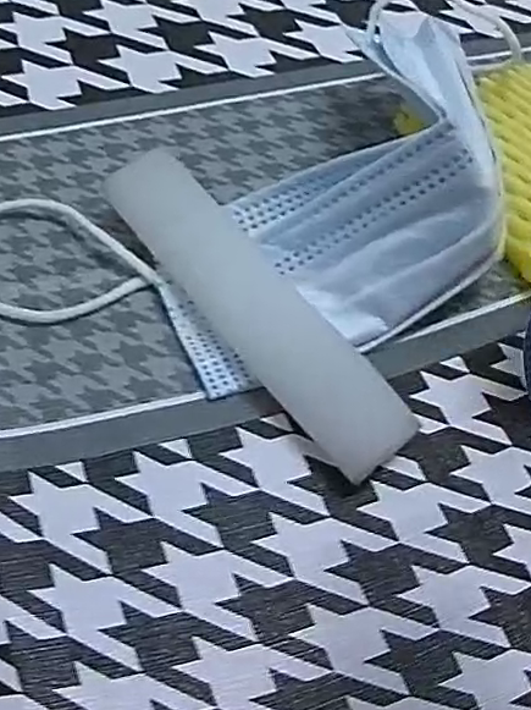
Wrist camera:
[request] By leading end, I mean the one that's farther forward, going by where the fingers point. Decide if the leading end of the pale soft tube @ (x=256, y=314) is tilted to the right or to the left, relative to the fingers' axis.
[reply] left
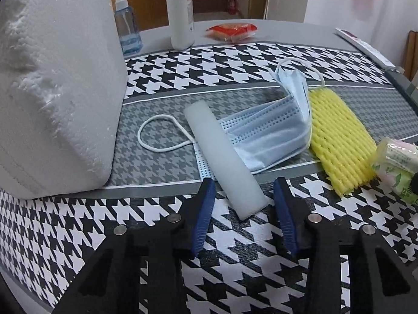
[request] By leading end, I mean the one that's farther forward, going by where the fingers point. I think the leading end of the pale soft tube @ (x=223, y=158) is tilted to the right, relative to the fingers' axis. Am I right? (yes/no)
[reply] no
